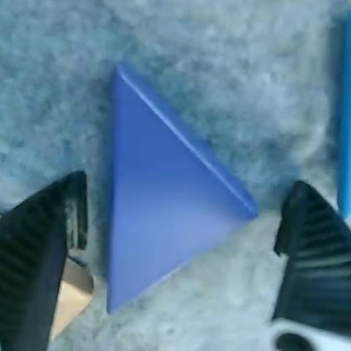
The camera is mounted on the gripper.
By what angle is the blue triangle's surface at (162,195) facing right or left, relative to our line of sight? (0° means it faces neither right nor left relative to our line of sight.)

1 degree right

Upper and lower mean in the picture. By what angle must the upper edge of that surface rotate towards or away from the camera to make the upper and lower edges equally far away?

turn it 31 degrees away from the camera

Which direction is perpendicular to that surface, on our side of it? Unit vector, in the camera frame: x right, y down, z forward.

[0.05, 0.48, -0.88]

